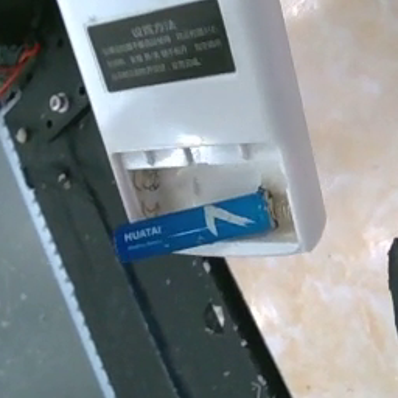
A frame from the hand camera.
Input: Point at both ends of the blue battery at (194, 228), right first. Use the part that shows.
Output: (272, 210) and (115, 246)
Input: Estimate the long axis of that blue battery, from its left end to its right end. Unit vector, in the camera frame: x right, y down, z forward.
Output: [0.93, -0.23, -0.30]
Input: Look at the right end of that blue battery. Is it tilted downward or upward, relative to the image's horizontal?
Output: Up.
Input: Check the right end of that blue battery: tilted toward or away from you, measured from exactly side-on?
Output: Toward.
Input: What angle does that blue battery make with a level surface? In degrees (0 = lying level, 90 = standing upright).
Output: 20 deg.
